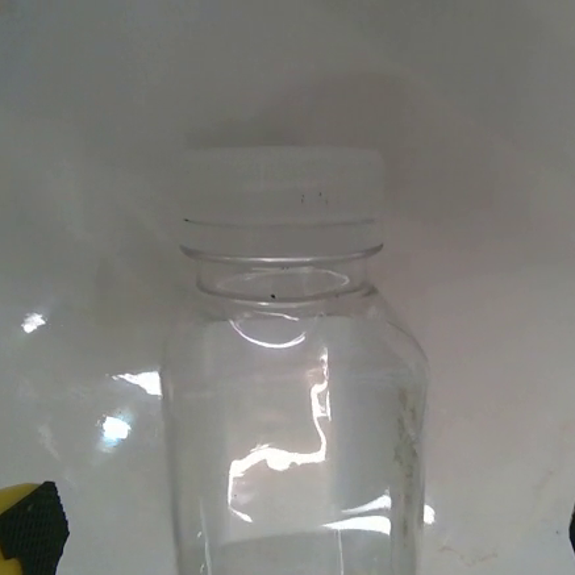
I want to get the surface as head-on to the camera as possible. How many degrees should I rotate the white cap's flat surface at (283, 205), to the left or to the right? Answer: Turn it 4° left
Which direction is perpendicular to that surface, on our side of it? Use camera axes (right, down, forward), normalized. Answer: [0.08, 0.20, -0.98]
